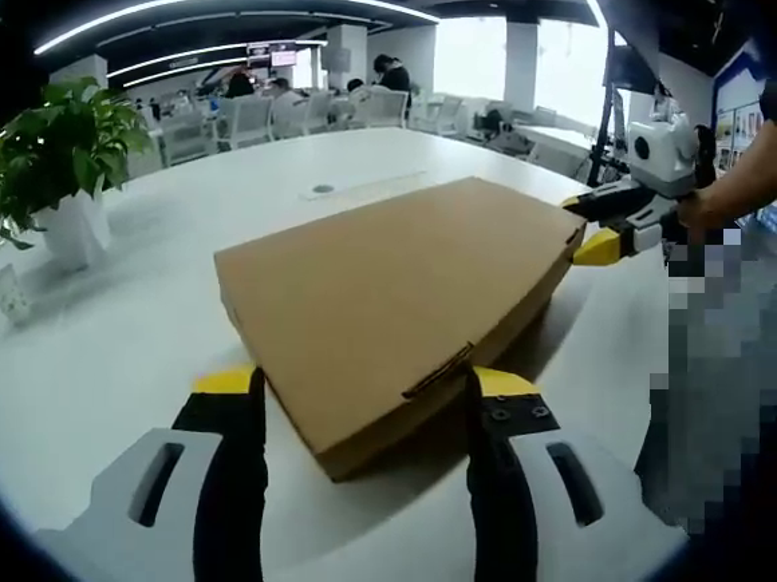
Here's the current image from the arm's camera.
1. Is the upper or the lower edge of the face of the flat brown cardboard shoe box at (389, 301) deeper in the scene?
Upper
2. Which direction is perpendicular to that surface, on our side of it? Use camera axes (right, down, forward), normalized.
[0.06, -0.75, -0.66]
